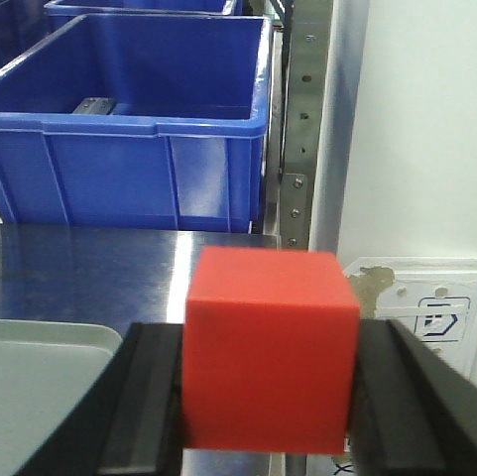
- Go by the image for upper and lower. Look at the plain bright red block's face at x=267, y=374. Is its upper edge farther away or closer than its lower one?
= closer
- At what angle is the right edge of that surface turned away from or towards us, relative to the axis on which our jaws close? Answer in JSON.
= {"direction": "away", "degrees": 3}
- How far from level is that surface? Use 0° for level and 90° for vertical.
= 85 degrees
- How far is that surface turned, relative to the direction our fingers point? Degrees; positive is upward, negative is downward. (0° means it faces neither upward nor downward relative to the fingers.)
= -1
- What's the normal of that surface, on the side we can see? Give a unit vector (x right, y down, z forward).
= (0.02, 0.41, -0.91)
